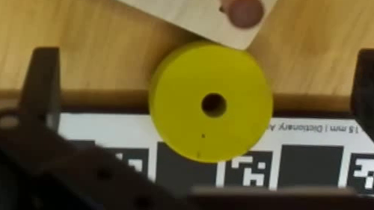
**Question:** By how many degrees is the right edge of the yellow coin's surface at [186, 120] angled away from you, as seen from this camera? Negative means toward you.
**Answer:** 8

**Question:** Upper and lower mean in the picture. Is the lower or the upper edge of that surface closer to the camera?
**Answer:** Upper

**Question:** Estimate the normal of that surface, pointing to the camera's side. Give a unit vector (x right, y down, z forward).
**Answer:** [0.13, 0.25, -0.96]

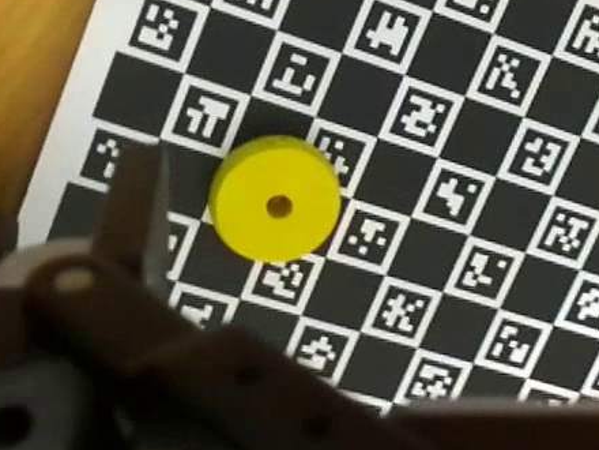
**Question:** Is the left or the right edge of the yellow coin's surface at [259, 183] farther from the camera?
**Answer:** Right

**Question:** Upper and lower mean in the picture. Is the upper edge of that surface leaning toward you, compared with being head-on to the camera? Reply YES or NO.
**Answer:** YES

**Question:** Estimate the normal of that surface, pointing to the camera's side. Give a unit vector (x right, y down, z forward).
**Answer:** [0.21, 0.40, -0.89]

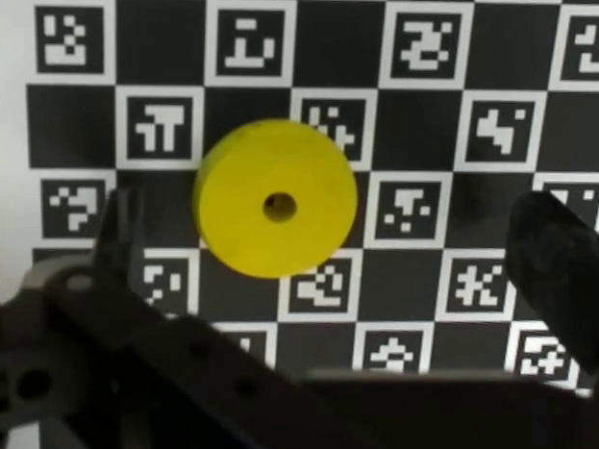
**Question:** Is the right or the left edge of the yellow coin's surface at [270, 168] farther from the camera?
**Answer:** Right

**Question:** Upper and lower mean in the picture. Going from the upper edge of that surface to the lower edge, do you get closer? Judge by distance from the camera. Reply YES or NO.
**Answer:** NO

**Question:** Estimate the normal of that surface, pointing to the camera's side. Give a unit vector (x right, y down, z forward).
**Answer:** [0.18, 0.38, -0.91]

